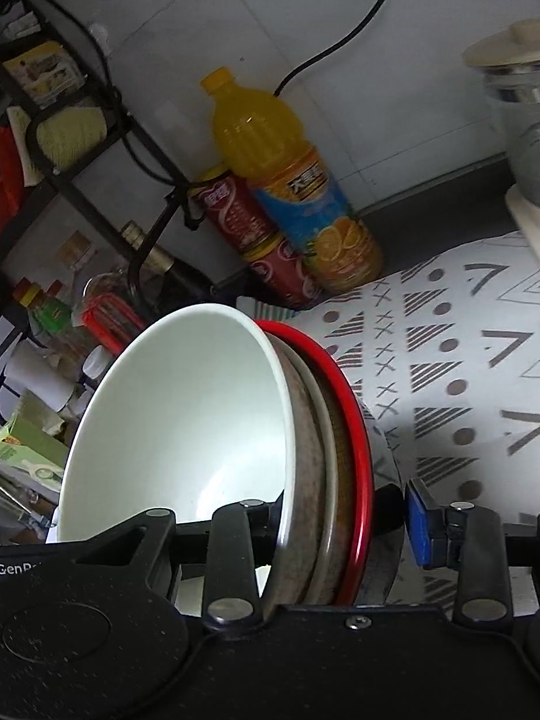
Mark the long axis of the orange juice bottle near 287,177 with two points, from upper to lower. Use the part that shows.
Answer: 214,71 and 358,288
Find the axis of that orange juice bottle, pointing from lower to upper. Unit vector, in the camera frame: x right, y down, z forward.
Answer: (-0.58, -0.66, -0.49)
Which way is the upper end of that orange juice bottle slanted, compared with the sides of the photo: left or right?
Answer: left
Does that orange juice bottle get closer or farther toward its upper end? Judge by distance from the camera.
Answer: closer
